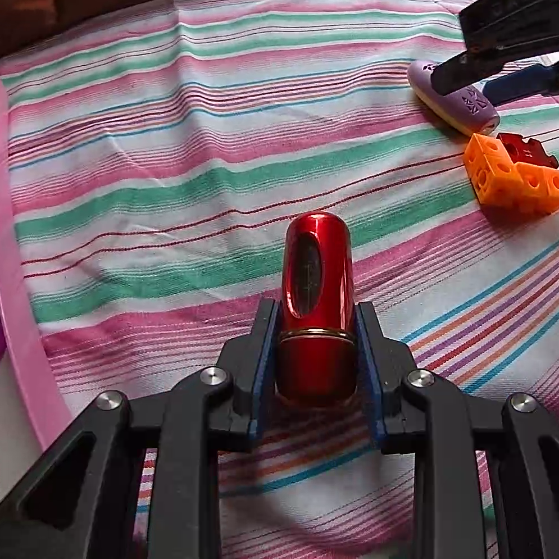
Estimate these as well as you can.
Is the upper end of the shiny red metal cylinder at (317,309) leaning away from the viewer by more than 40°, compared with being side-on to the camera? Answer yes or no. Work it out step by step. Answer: Ends: upper (315,212); lower (319,407)
Axis, lower to upper (right, down, forward): [0.04, -0.88, 0.47]
Result: no
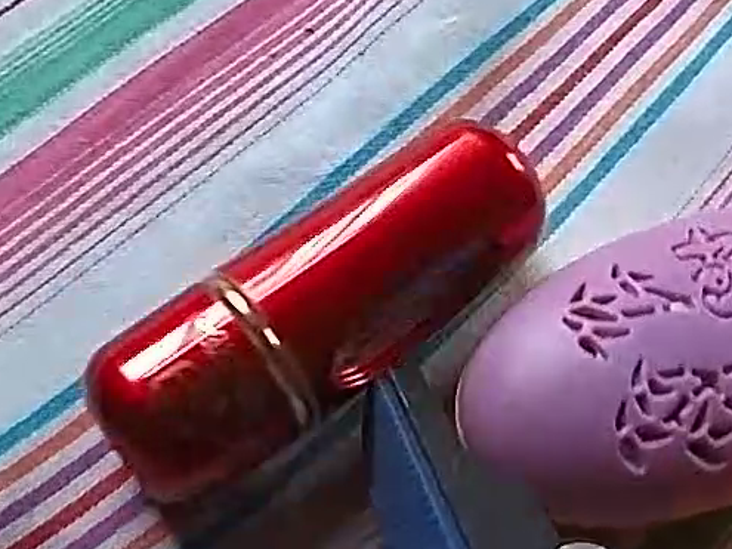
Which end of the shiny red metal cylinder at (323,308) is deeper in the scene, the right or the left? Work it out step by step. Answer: Ends: left (117,451); right (522,156)
Axis, right to left (right, down, forward): [-0.75, 0.56, -0.35]
Result: the right end
